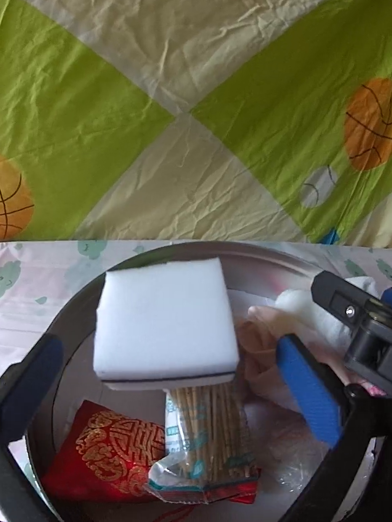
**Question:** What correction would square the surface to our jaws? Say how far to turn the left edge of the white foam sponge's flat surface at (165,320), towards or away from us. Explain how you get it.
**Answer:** Normal (right, down, forward): [-0.02, -0.70, -0.72]
Line between the fingertips: [0.99, 0.01, 0.12]
Result: Turn it 6° towards us

